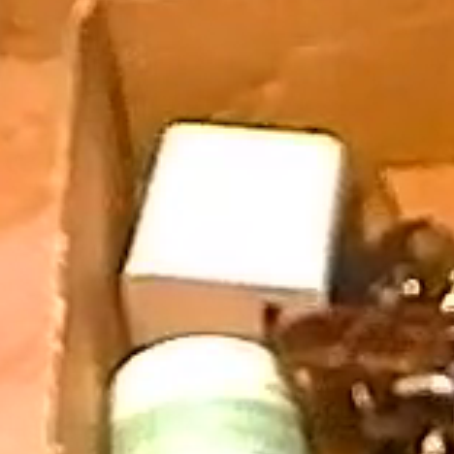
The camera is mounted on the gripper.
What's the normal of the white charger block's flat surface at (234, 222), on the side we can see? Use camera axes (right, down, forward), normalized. [-0.02, -0.73, -0.68]
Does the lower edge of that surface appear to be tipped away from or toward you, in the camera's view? Toward me.
